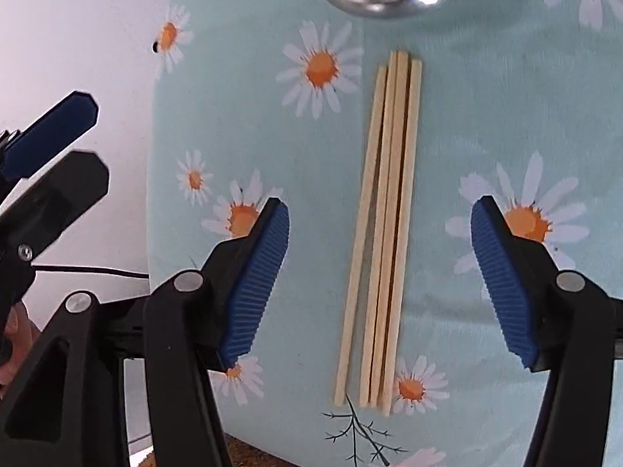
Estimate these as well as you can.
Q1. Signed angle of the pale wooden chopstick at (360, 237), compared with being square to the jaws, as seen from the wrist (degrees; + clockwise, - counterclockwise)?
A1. 8

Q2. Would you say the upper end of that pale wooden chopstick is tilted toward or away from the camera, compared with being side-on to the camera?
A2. toward the camera

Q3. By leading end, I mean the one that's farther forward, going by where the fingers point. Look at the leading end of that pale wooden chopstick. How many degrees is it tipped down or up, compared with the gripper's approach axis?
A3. up by 69 degrees

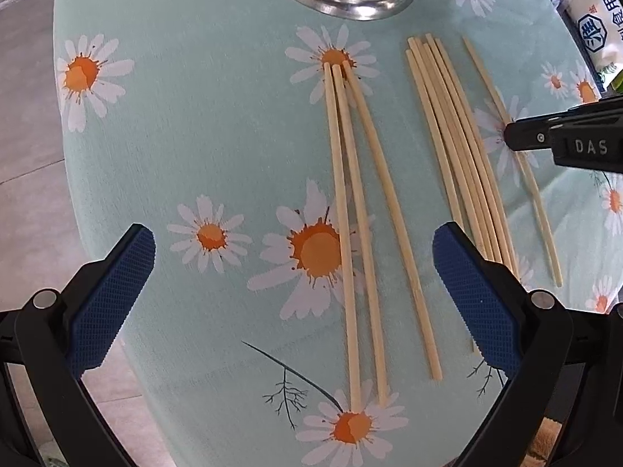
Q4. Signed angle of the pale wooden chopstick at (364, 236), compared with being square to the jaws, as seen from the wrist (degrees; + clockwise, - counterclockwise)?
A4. -9

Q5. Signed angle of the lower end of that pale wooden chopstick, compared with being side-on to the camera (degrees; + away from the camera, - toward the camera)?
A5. 2

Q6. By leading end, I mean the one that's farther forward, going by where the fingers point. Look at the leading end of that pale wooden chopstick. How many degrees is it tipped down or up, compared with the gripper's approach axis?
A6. up by 57 degrees

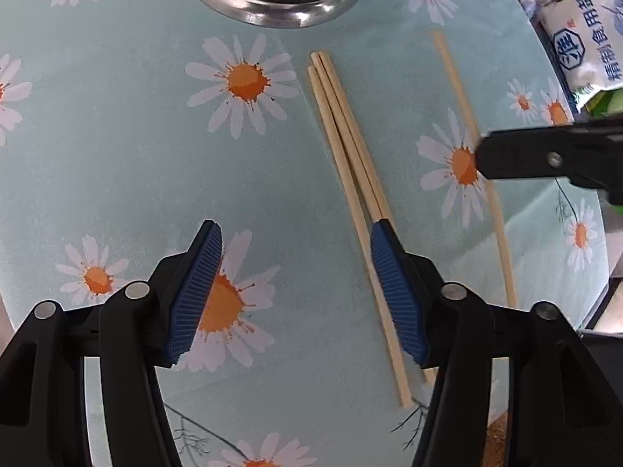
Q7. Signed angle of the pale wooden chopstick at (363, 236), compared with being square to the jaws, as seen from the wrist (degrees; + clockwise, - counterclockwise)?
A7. -18

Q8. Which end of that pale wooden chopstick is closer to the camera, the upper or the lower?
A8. the upper end

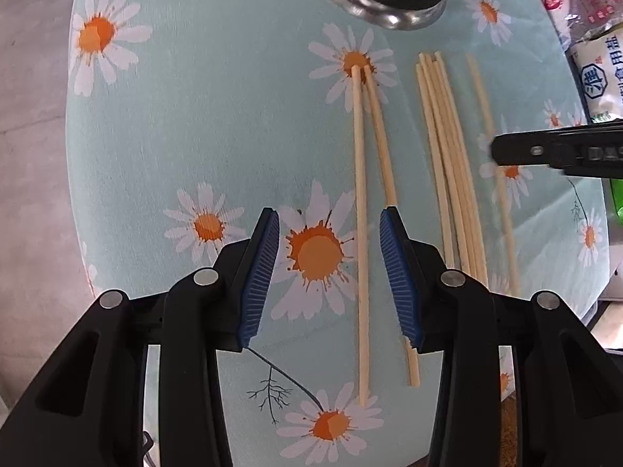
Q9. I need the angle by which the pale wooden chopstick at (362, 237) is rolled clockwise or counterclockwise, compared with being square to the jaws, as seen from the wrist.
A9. counterclockwise by 2 degrees

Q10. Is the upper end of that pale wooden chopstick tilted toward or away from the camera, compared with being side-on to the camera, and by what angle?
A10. toward the camera by 6 degrees

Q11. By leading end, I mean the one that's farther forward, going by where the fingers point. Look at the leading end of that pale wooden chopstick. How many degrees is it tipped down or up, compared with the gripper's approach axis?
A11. up by 61 degrees

